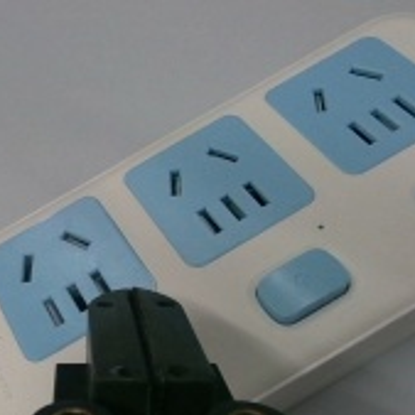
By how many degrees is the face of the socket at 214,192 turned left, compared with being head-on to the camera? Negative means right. 1
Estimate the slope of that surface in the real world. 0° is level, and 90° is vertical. 1°.
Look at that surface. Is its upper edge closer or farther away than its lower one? Farther away.
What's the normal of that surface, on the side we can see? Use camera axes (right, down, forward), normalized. (-0.03, -0.57, -0.82)
